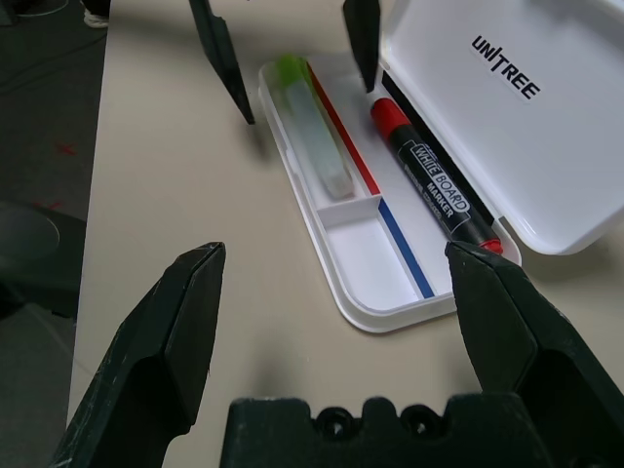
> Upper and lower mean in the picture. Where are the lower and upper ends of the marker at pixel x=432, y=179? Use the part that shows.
x=488, y=261 and x=378, y=99
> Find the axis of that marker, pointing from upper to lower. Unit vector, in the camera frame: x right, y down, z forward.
(0.31, 0.78, -0.54)
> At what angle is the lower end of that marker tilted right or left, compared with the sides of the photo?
34° right
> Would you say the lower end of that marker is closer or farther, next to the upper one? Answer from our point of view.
Closer
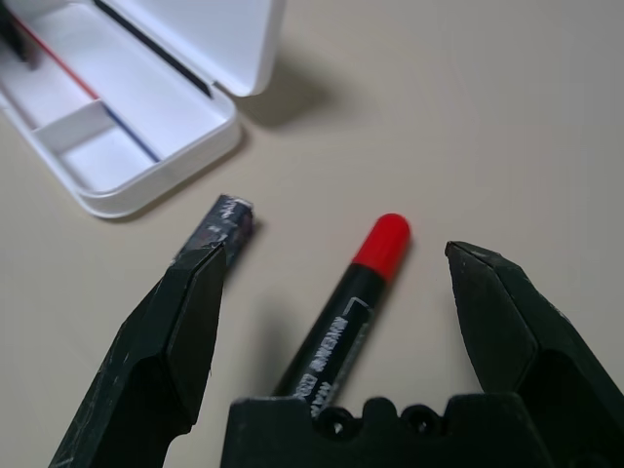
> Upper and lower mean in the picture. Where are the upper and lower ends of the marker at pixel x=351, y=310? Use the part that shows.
x=400, y=216 and x=298, y=410
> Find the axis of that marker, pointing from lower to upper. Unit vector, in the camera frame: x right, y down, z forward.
(0.48, -0.73, 0.48)
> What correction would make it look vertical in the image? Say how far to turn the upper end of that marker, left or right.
Turn it 28° left
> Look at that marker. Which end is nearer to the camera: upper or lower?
Lower
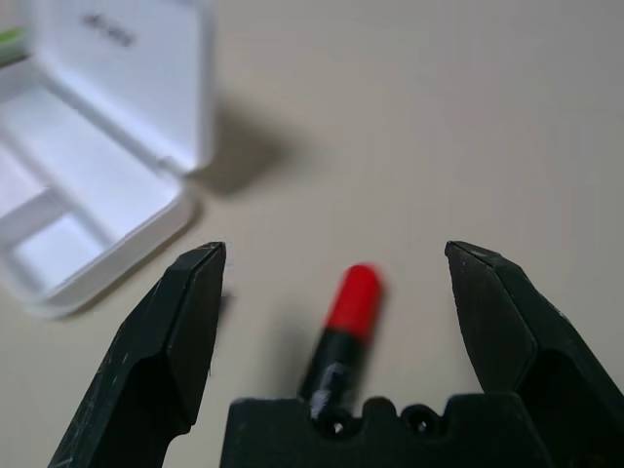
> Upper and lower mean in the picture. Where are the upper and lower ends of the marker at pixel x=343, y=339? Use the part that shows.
x=374, y=267 and x=311, y=417
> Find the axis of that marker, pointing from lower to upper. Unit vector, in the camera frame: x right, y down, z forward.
(0.41, -0.72, 0.56)
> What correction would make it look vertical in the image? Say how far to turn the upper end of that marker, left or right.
Turn it 23° left
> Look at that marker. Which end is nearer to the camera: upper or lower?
Lower
